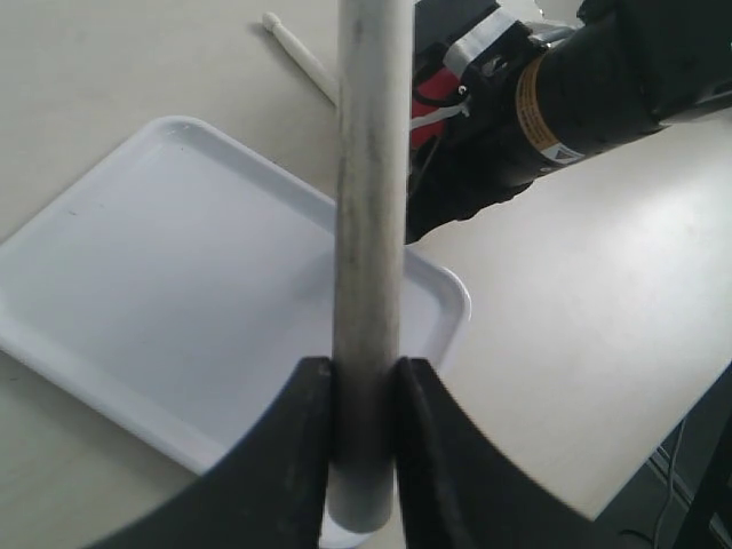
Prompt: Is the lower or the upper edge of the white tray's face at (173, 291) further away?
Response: the upper edge

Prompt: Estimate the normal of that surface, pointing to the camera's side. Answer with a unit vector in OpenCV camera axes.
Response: x=0.25, y=-0.47, z=-0.85

